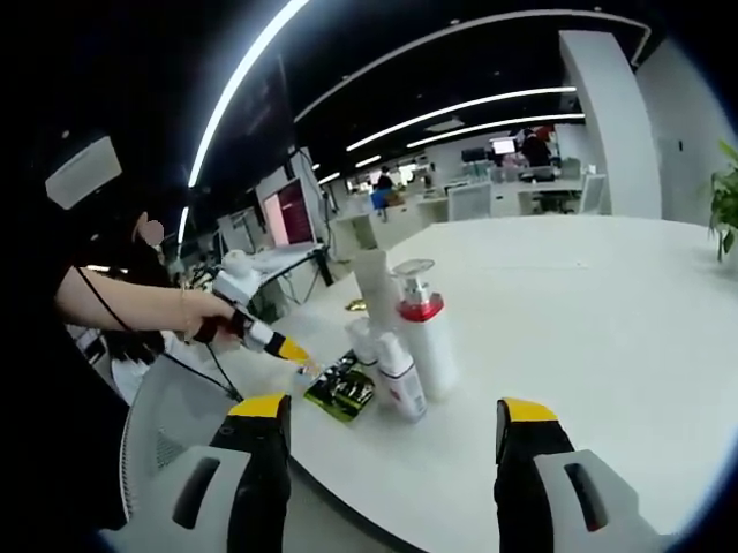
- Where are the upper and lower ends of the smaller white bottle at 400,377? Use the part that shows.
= 383,334 and 418,420
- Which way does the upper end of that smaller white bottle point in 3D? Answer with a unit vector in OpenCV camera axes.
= (-0.35, -0.92, -0.20)
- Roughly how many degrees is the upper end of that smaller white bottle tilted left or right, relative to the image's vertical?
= Left by 22°.
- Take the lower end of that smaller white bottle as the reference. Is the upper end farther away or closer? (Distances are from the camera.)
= Closer.
